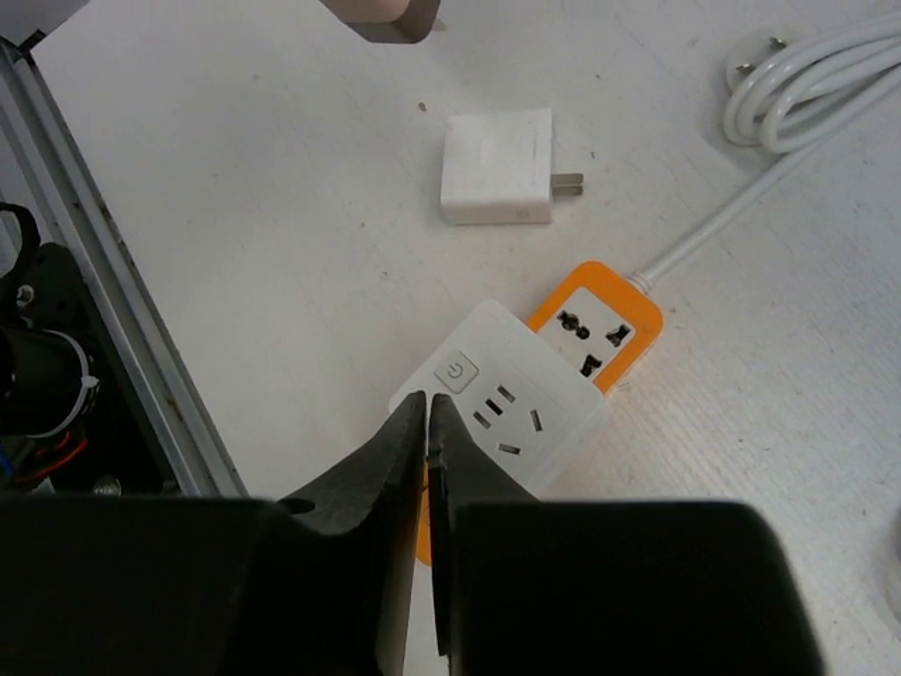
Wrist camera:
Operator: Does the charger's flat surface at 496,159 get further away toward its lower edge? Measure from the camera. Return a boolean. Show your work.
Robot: Normal (right, down, forward): (-0.23, -0.18, -0.96)
Result: False
